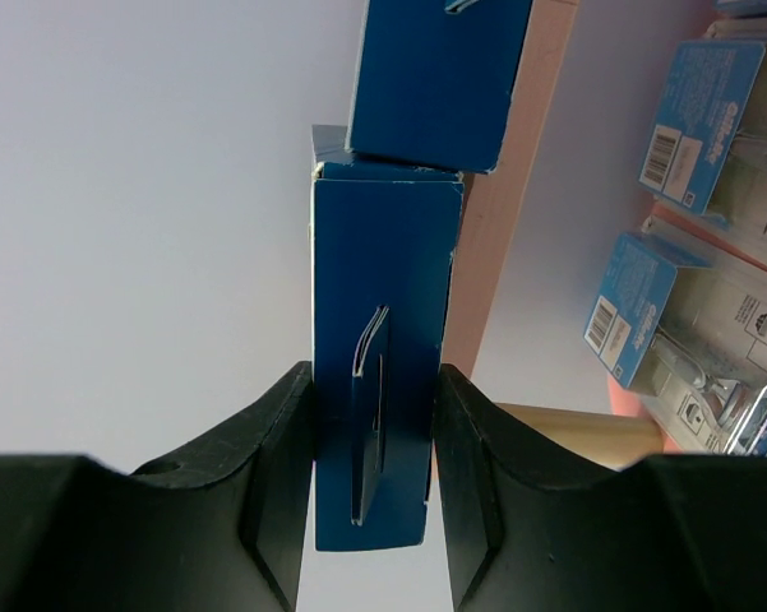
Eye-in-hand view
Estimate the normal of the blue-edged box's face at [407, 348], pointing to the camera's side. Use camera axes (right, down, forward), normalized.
x=0.09, y=0.36, z=-0.93

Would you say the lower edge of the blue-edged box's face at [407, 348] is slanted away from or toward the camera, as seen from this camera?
Away.

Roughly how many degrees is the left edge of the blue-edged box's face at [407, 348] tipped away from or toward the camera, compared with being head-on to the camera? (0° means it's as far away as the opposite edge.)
9° toward.

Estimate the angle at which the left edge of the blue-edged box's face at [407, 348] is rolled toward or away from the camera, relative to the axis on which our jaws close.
5° toward.

